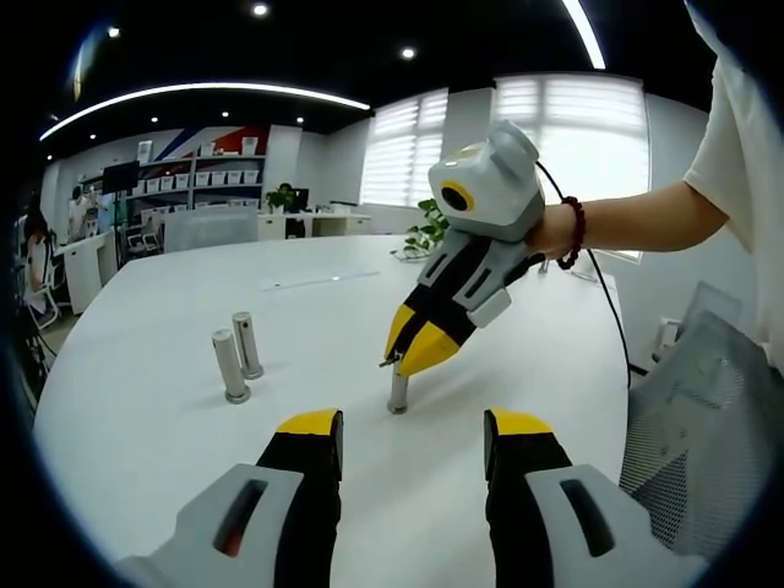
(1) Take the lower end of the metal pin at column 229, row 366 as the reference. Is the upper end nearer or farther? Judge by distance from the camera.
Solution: Nearer
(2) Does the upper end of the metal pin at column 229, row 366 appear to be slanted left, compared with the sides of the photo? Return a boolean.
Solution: True
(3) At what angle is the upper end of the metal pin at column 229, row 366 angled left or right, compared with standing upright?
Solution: 0°
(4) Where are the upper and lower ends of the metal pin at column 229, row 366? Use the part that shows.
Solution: column 220, row 329 and column 240, row 403
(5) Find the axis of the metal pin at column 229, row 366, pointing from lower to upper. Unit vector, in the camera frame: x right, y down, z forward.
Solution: (0.08, -0.95, -0.31)
